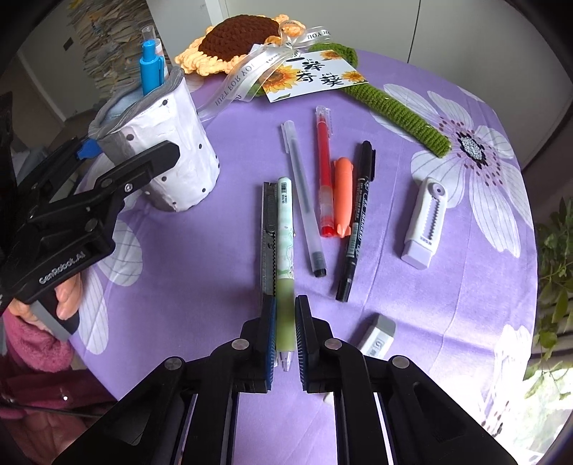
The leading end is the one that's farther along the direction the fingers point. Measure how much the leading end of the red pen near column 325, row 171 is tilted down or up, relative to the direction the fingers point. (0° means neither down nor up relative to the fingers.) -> 55° up.
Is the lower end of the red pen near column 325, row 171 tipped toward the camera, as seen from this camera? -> Yes.
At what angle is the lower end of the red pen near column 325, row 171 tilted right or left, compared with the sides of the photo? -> 3° right.
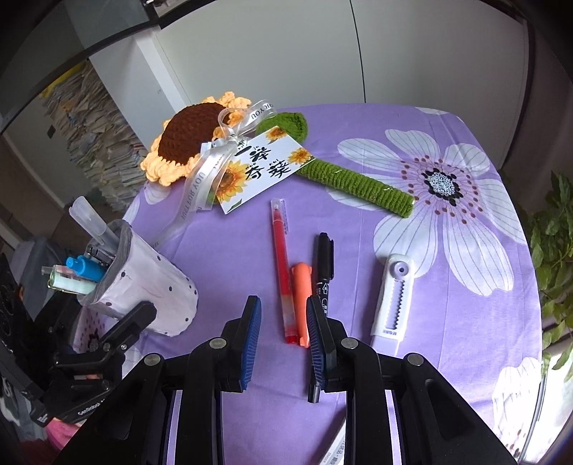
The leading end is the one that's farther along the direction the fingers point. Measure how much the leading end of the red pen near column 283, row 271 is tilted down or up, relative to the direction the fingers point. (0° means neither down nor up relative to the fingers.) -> 42° up.
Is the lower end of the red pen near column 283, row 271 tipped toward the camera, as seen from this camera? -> Yes.
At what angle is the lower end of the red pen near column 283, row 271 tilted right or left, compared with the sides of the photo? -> 6° right.
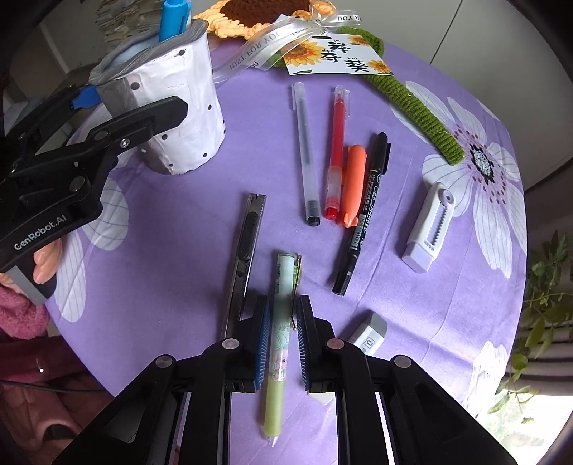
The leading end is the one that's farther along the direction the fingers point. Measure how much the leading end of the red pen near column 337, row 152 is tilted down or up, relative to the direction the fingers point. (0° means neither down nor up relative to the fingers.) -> 60° up.
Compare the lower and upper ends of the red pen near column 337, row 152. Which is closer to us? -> The lower end.
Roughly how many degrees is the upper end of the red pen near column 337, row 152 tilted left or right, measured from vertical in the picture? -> 5° right.
